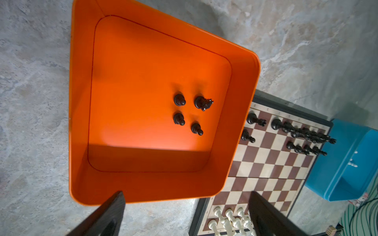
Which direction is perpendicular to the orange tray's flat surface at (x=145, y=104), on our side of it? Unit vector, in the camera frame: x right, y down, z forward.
(0.33, 0.27, -0.91)
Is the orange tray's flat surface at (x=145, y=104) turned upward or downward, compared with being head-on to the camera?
down
